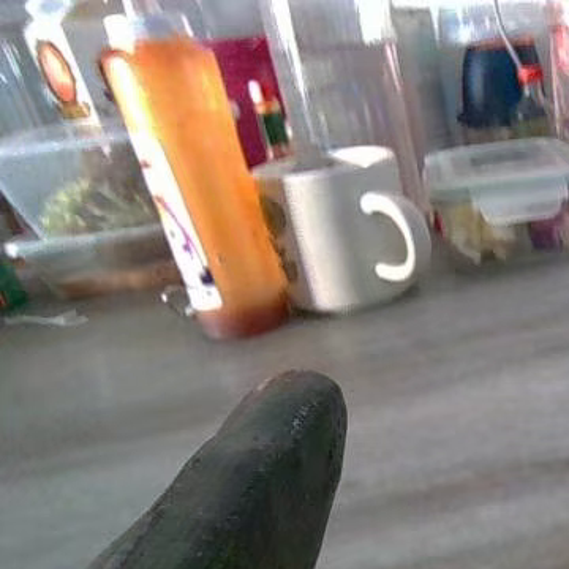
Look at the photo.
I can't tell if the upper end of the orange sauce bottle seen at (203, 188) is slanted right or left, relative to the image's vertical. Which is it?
left
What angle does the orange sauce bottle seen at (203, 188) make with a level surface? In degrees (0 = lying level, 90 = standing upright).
87 deg
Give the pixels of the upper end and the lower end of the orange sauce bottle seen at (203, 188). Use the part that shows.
(145, 13) and (252, 335)
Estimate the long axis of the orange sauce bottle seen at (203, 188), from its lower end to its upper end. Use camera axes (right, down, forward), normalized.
x=-0.25, y=-0.94, z=-0.24
